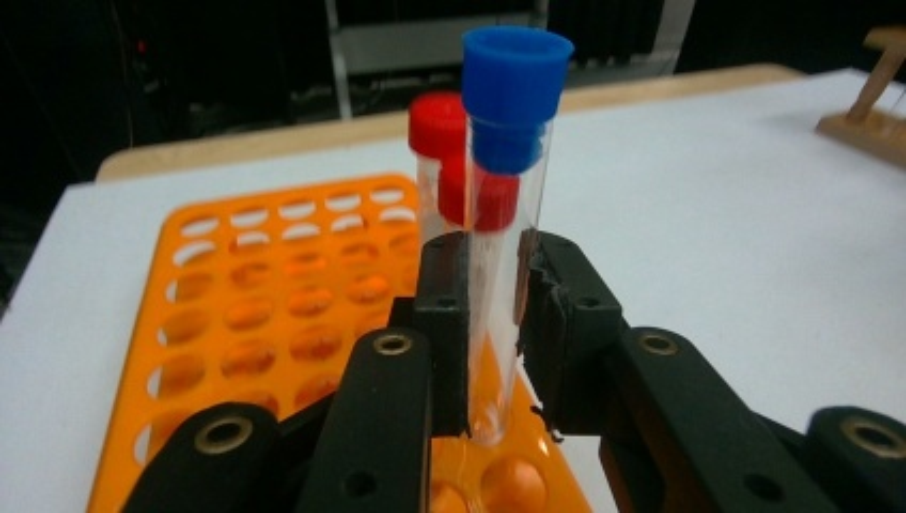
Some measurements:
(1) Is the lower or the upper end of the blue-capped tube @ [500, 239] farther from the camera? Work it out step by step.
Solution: Ends: upper [514, 26]; lower [486, 443]
Axis, lower to upper (right, down, forward): x=0.00, y=-0.81, z=-0.59
Result: Lower
